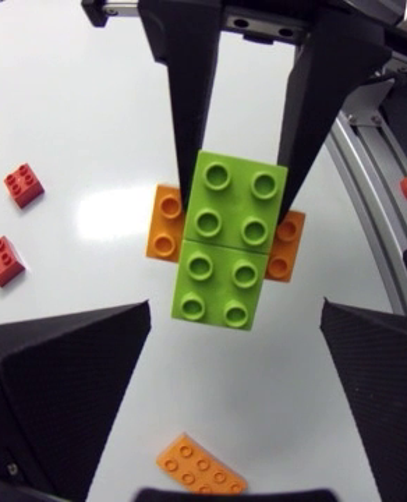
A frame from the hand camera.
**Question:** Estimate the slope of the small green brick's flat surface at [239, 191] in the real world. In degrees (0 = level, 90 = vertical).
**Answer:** 35 degrees

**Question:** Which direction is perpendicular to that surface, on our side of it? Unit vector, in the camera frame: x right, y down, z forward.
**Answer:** [-0.07, 0.19, -0.98]

